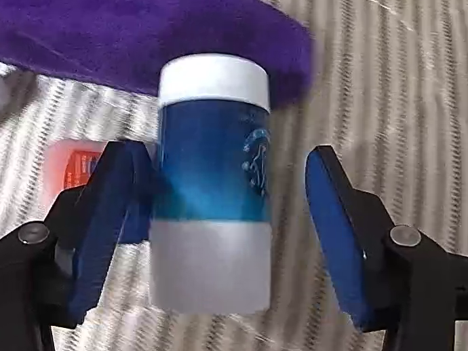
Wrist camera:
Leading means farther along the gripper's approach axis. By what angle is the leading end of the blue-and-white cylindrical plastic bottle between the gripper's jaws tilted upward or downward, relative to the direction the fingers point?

up by 53°

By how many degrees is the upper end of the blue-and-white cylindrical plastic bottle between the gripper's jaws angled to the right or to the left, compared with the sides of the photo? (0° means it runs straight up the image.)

right by 2°

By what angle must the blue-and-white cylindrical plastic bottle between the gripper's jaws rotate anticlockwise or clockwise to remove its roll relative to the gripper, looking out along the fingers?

turn it anticlockwise by 3°

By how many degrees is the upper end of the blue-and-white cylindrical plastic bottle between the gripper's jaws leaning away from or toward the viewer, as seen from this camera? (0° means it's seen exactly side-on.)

away by 3°

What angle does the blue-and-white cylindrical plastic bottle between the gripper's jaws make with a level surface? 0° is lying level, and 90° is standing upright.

7°

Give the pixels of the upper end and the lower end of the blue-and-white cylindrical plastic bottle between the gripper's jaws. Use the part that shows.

column 219, row 54 and column 209, row 313

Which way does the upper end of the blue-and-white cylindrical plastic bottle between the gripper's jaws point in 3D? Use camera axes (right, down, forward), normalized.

x=0.03, y=-1.00, z=0.08

